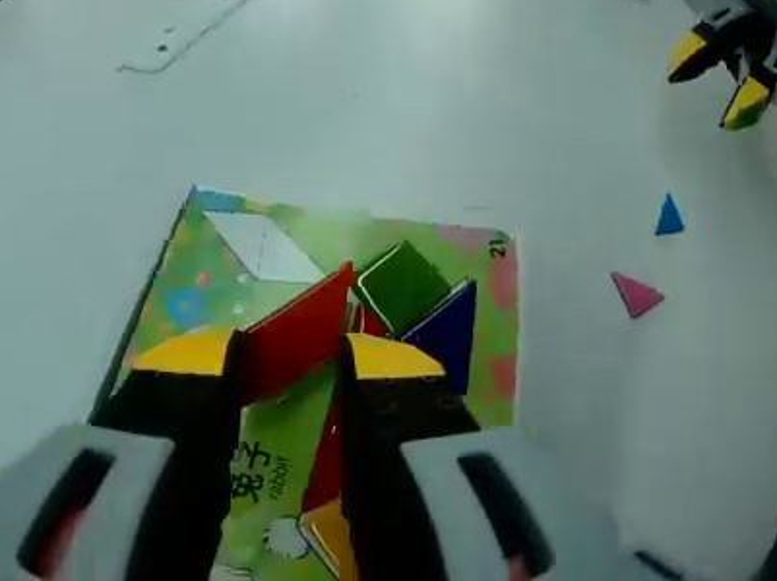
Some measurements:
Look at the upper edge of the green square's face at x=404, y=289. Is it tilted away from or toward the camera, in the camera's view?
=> away
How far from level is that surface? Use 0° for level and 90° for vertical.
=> 0°
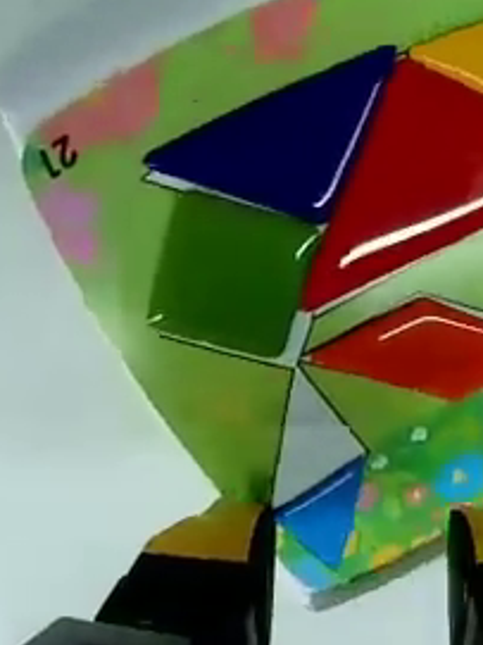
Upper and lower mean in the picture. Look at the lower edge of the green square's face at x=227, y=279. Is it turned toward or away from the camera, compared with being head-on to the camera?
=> away
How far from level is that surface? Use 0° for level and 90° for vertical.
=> 1°
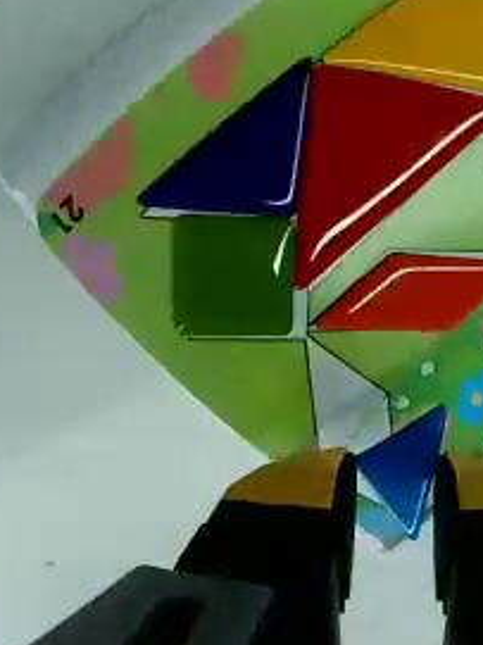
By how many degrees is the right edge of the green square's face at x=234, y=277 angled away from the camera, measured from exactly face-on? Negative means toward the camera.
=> 4
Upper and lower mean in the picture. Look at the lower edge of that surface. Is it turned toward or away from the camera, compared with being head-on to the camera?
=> away
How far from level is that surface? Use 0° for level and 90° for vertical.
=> 1°
